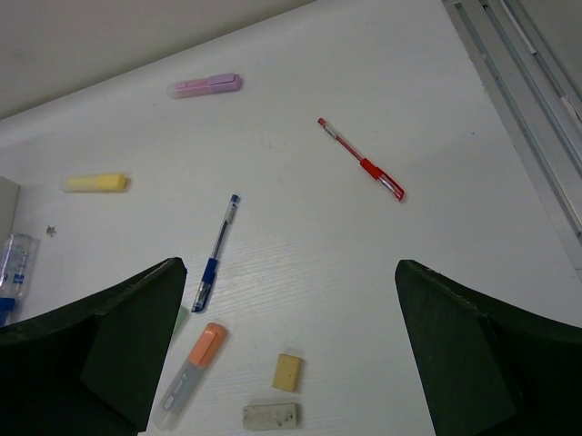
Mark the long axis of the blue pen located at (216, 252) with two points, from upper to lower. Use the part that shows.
(236, 194) and (196, 313)

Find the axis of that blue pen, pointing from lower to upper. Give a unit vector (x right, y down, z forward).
x=0.25, y=-0.91, z=0.32

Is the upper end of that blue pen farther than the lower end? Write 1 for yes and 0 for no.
1

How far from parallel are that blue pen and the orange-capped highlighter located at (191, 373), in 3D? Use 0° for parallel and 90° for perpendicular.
24°

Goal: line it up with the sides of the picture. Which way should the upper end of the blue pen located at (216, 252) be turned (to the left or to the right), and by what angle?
turn it left by 19°

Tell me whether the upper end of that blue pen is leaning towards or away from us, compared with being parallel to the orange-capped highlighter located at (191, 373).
away

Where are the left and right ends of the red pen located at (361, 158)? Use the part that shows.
(318, 120) and (404, 197)

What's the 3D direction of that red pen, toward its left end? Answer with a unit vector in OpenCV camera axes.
x=-0.56, y=-0.67, z=0.48

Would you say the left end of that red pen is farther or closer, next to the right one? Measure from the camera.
farther

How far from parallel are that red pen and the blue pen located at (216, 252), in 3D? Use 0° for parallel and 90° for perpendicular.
51°

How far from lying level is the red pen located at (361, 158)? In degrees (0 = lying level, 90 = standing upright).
3°

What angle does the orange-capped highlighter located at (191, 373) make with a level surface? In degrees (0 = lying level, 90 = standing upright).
10°

